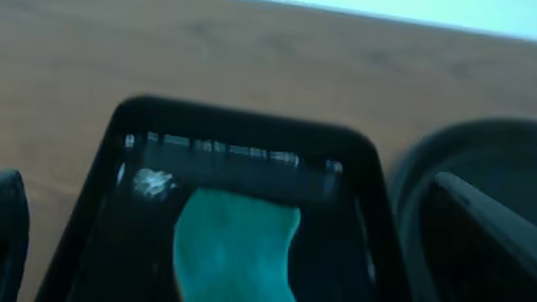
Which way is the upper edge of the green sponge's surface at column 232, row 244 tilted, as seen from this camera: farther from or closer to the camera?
farther
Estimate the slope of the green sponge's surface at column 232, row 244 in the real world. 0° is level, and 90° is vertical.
6°
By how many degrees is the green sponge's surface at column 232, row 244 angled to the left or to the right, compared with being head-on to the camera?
6° right
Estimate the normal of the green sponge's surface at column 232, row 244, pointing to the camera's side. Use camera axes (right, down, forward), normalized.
[0.13, -0.66, -0.74]
